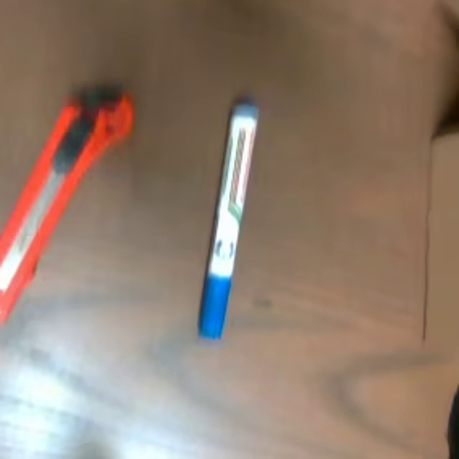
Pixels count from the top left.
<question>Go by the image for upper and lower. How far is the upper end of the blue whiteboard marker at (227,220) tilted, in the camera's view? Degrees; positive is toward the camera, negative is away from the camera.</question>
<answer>-2</answer>
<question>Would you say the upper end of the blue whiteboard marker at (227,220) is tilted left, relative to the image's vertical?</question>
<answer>No.</answer>
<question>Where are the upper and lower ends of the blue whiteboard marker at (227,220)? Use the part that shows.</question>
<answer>(246,100) and (209,338)</answer>
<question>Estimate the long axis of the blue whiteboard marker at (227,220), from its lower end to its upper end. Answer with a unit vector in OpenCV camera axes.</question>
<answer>x=0.15, y=-0.99, z=0.01</answer>
